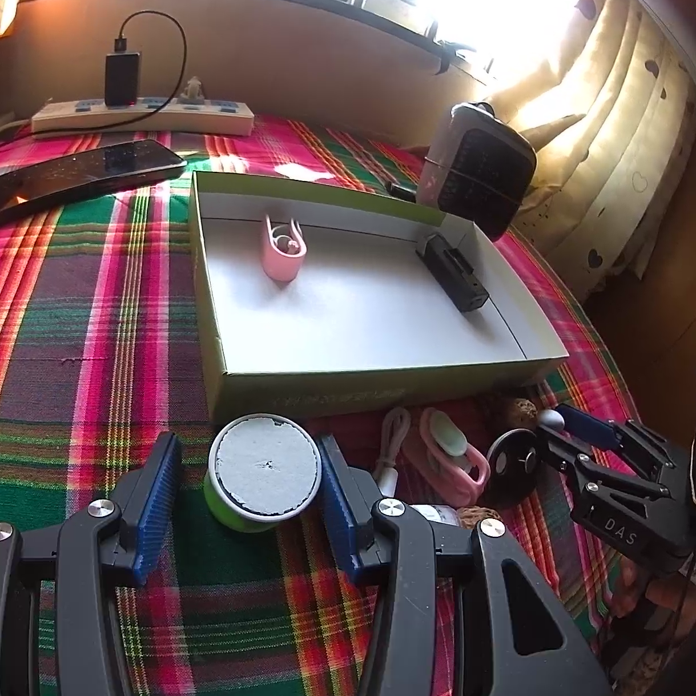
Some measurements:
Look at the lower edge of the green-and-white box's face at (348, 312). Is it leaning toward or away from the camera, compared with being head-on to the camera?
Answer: toward the camera
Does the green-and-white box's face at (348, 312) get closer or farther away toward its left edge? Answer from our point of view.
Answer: closer
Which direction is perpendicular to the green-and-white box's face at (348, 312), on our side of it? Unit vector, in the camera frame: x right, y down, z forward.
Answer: [0.41, -0.59, -0.70]
